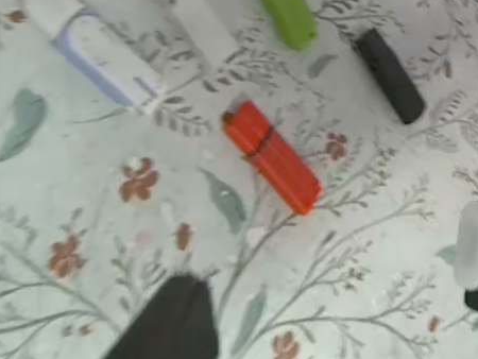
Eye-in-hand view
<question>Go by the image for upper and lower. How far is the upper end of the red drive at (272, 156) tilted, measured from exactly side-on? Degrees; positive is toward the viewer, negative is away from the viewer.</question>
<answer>18</answer>
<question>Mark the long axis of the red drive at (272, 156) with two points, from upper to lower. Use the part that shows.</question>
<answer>(230, 108) and (315, 205)</answer>
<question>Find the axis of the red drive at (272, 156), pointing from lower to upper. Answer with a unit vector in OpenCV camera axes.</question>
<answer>(-0.67, -0.68, -0.29)</answer>
